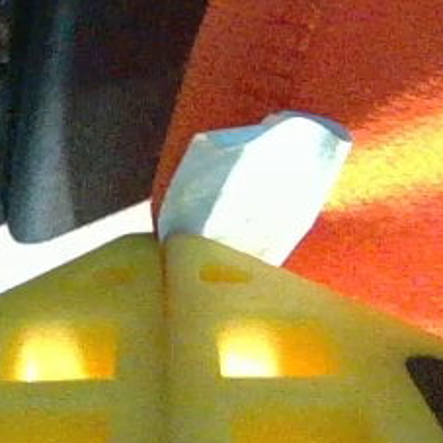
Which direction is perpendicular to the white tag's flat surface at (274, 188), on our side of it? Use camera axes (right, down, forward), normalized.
x=0.60, y=0.44, z=-0.67

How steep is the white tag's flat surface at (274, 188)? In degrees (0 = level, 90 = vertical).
43°

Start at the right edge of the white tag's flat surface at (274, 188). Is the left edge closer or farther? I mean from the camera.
Closer

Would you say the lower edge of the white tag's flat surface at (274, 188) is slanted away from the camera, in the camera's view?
Yes

